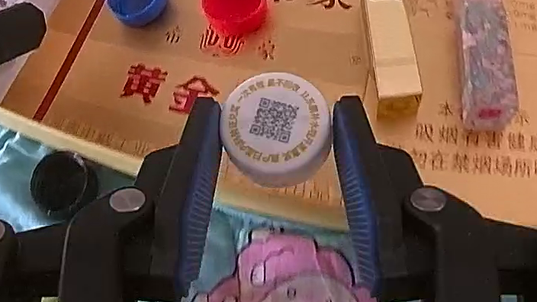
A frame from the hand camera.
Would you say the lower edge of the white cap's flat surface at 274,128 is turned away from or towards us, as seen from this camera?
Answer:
Towards us.
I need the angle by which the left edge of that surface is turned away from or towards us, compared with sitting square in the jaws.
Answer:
6 deg away from us.
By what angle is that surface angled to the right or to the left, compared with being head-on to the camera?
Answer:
7 deg to the left.
